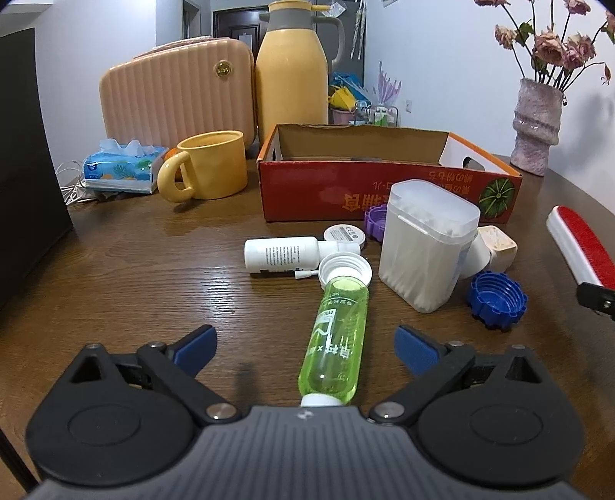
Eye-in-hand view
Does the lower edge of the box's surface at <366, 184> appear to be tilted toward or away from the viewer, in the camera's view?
Away from the viewer.
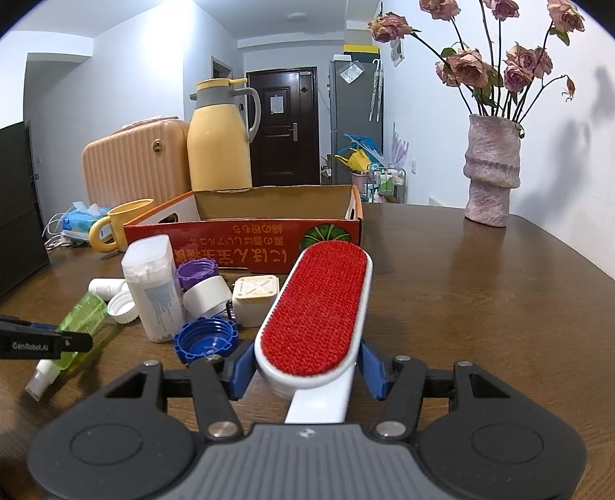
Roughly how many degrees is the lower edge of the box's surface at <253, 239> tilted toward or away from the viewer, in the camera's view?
25 degrees away from the viewer.
